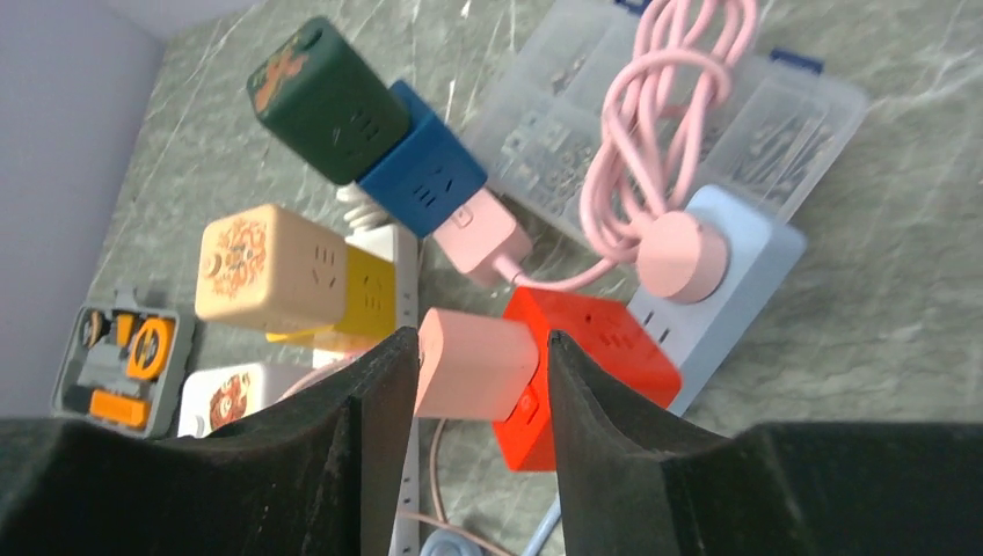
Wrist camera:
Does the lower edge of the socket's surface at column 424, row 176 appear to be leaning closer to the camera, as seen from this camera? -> No
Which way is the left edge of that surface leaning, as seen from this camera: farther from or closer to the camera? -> Closer
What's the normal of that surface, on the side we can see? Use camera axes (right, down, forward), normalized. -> (0.50, 0.59, -0.63)
